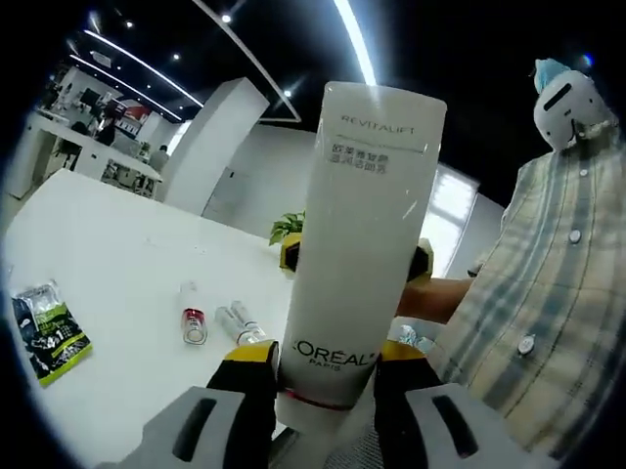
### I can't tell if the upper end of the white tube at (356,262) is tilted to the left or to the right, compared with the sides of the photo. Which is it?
Right.

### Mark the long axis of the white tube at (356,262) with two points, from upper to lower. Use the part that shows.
(389,87) and (303,432)

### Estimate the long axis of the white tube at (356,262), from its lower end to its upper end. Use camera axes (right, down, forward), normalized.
(0.22, -0.98, -0.04)

